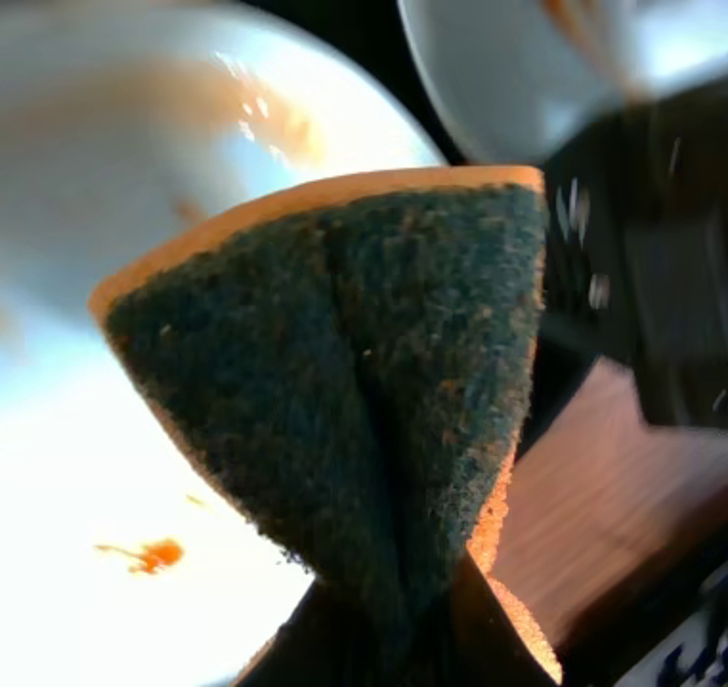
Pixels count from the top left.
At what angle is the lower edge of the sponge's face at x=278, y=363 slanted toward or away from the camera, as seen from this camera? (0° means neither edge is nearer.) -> away from the camera by 2°
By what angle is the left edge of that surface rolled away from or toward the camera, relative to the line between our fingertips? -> toward the camera by 7°
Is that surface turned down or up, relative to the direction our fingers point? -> up
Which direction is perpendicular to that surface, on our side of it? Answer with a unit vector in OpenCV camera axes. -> [0.08, 0.01, -1.00]
